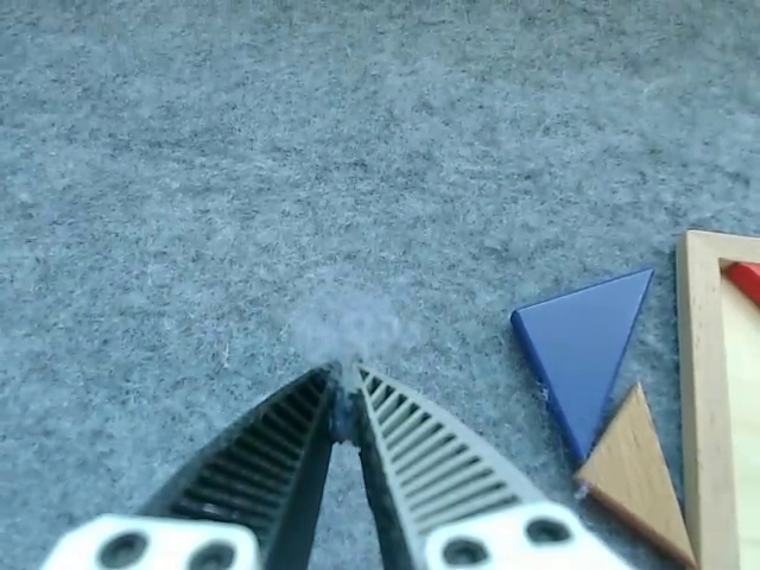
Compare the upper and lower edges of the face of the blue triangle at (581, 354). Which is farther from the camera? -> upper
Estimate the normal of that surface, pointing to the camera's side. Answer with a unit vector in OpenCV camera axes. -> [-0.01, -0.41, -0.91]
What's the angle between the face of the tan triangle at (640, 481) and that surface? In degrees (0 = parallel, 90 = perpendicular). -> 3°
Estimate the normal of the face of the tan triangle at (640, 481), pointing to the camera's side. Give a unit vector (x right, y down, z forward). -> [-0.06, -0.42, -0.90]
